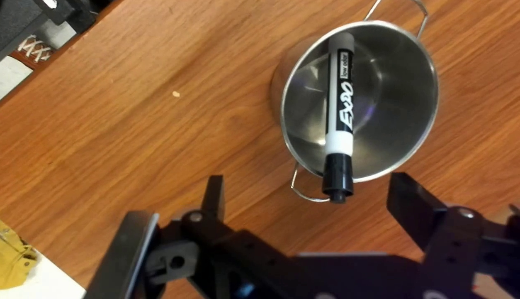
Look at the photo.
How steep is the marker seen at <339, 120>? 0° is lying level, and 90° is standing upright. 30°
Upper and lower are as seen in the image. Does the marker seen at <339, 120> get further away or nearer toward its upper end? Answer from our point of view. further away
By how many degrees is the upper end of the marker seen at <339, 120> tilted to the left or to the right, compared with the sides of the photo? right by 2°
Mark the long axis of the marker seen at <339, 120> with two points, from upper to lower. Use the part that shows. <341, 33> and <337, 203>
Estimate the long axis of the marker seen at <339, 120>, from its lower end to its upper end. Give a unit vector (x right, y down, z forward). [0.08, -0.97, 0.22]
